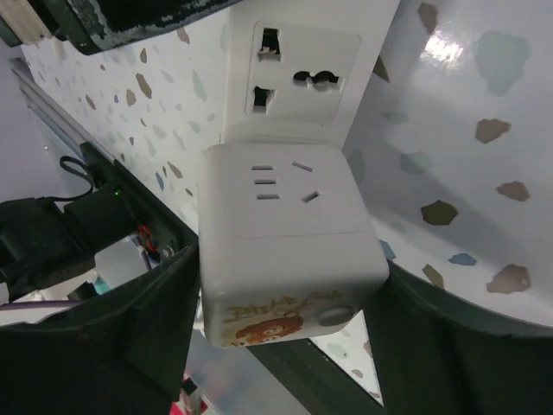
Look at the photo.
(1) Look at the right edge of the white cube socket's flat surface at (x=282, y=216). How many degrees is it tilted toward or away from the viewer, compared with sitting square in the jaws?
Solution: Away from the viewer by 7°
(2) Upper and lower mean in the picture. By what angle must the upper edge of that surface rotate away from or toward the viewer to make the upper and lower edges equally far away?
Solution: Turn it toward the viewer by 37°
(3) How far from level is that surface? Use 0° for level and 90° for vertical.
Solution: 84°
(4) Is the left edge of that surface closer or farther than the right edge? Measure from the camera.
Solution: Closer
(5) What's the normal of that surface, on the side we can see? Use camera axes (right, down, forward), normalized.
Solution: x=0.11, y=-0.61, z=-0.78
